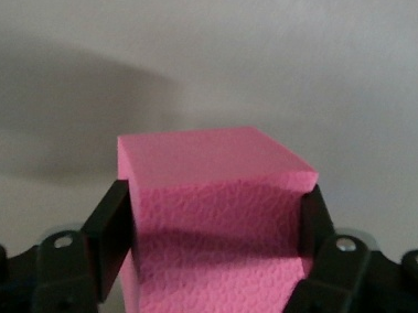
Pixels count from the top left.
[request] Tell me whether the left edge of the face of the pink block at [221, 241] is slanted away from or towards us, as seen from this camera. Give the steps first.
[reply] Normal (right, down, forward): [0.25, 0.32, -0.91]
Result: Towards
